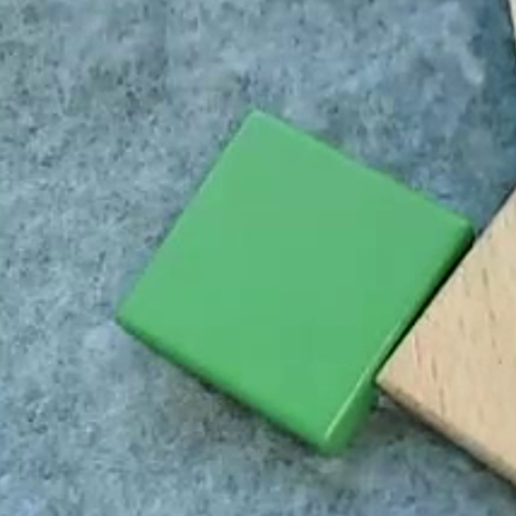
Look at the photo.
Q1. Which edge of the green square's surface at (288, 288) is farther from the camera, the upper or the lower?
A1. the upper edge

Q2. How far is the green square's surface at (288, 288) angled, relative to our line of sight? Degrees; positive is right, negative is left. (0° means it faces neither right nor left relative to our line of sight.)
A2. -15

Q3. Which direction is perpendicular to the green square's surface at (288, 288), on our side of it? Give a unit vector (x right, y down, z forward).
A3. [-0.27, -0.36, -0.89]

